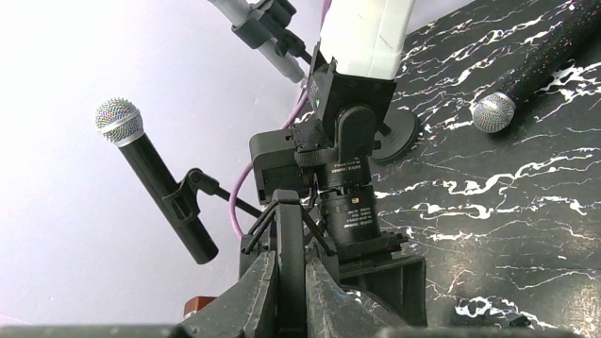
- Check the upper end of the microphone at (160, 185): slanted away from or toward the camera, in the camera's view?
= Toward the camera.
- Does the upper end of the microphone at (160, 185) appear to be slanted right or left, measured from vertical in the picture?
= Left.
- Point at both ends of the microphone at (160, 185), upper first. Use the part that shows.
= (106, 101) and (209, 261)
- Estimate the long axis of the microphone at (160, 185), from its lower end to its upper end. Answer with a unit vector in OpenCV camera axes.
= x=-0.37, y=-0.85, z=-0.38
